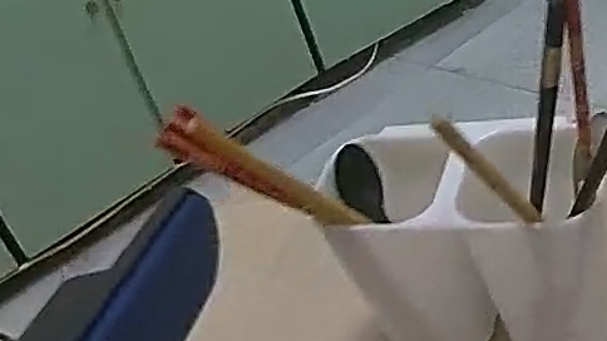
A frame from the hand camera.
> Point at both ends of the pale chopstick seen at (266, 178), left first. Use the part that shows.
(166, 123) and (368, 229)
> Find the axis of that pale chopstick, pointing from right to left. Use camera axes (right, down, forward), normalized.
[-0.77, -0.40, -0.50]
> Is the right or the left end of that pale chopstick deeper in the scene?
the right end
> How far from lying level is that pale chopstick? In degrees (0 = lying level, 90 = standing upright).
57°
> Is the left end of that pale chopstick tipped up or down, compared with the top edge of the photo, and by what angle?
up by 28°
